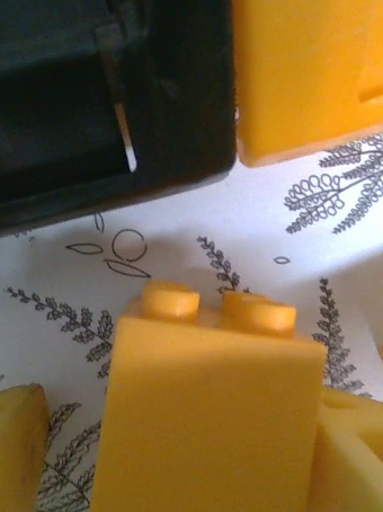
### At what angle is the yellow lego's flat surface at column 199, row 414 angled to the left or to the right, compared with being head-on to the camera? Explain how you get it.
Normal (right, down, forward): (0.08, 0.03, -1.00)
Result: 6° right

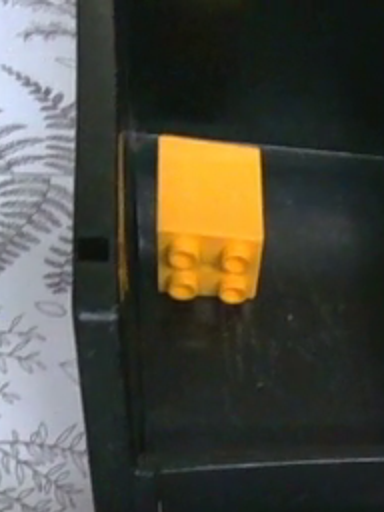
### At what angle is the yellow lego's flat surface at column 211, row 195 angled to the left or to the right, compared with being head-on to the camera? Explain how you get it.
Normal (right, down, forward): (0.05, -0.62, -0.78)
Result: 6° right

